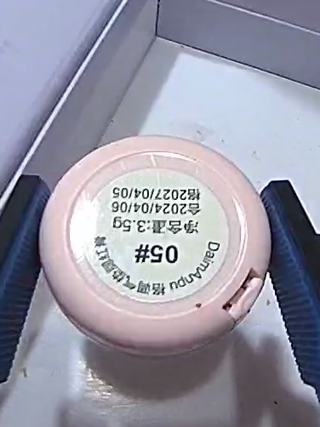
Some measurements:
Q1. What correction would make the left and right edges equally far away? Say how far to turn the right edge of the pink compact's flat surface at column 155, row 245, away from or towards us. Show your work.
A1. Normal (right, down, forward): [0.05, -0.35, -0.94]
Result: turn it towards us by 3 deg

